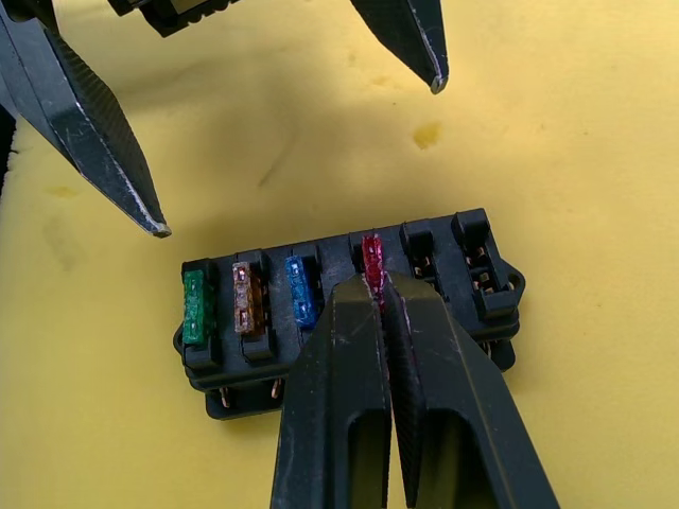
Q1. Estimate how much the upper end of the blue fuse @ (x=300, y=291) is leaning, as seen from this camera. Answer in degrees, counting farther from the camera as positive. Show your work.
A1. Ends: upper (x=292, y=256); lower (x=309, y=327)
Axis, lower to upper (right, down, forward): [-0.26, -0.86, 0.44]
Result: 23

